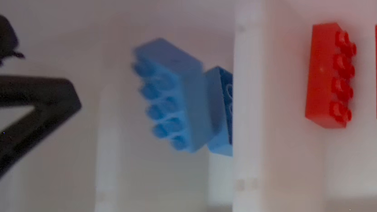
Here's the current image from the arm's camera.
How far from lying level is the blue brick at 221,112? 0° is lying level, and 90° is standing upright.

6 deg.

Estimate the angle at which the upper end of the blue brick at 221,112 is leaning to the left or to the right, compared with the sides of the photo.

1 deg to the left.

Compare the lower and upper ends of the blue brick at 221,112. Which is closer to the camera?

The lower end.

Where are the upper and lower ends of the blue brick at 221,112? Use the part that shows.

220,67 and 222,156

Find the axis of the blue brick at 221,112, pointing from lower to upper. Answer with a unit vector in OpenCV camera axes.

x=0.05, y=-0.88, z=0.47

